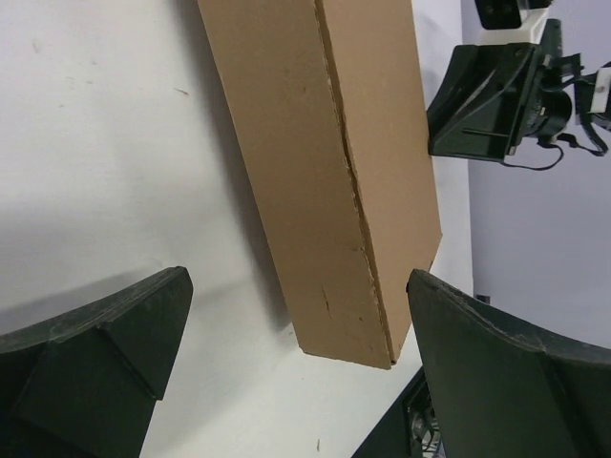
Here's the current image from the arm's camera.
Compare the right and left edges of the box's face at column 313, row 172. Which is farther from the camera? left
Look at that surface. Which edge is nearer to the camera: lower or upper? upper
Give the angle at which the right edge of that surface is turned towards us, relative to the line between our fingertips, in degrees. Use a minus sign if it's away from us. 25
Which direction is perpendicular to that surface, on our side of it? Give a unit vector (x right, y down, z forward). (-0.45, 0.40, -0.80)
